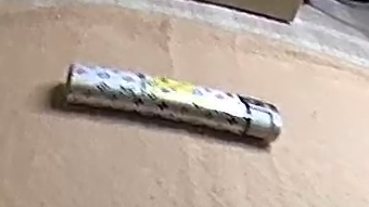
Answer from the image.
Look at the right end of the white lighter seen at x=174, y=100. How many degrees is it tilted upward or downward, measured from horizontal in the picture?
12 deg down
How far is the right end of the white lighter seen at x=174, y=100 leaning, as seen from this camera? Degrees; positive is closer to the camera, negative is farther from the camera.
-9
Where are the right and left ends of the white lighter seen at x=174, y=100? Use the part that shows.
x=281, y=127 and x=65, y=81
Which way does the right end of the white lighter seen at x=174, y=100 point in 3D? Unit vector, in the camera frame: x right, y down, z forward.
(0.96, 0.24, 0.16)
